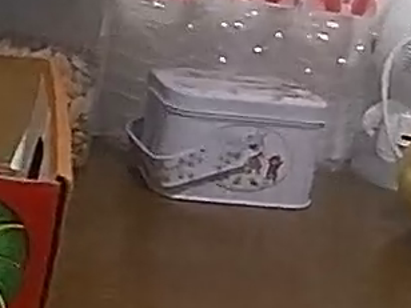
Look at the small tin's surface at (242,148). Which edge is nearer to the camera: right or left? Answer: left
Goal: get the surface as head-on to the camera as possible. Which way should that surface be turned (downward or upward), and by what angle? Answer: turn it up by 14 degrees
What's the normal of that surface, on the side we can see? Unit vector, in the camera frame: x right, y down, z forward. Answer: (0.29, 0.24, -0.93)
